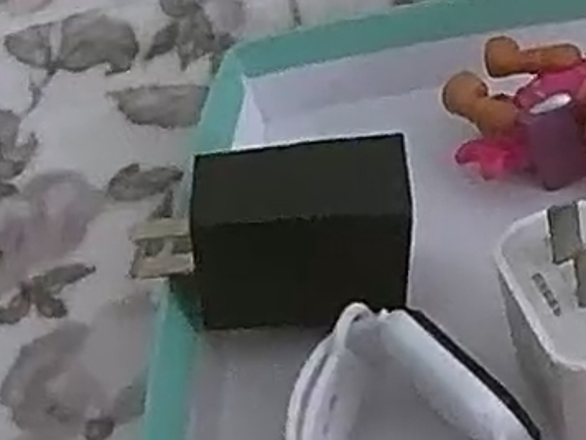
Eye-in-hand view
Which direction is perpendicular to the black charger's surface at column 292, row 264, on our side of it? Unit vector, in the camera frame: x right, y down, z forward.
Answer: [-0.05, 0.65, -0.76]
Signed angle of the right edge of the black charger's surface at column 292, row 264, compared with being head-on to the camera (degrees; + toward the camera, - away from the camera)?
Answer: 4
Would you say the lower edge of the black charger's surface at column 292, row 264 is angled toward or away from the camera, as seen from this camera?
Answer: Away from the camera
